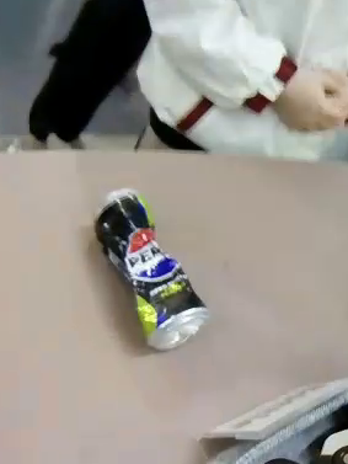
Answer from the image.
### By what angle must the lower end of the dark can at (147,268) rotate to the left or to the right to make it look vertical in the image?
turn it to the left by 28 degrees

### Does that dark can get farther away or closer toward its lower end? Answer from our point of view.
closer

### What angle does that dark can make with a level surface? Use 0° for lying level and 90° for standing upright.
0 degrees

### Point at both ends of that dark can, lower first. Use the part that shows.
(188,341) and (109,194)

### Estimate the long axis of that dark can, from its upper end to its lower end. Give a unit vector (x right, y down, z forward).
x=0.45, y=0.77, z=-0.45

